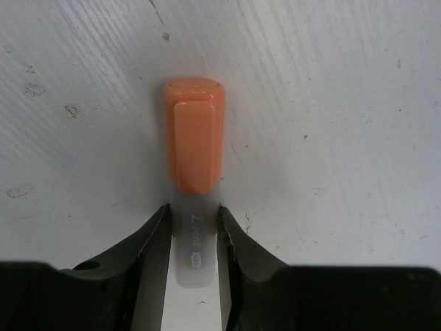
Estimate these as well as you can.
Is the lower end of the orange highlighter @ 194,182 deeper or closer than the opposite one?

deeper

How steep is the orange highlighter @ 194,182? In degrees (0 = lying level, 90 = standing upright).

3°

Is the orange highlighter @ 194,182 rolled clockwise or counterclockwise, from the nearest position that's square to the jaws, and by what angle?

clockwise by 2°

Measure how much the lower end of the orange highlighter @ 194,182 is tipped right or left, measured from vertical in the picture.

left by 1°

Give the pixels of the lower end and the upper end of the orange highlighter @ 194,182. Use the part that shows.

193,287 and 196,78

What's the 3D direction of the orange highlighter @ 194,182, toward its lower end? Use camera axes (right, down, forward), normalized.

x=-0.07, y=0.81, z=0.58

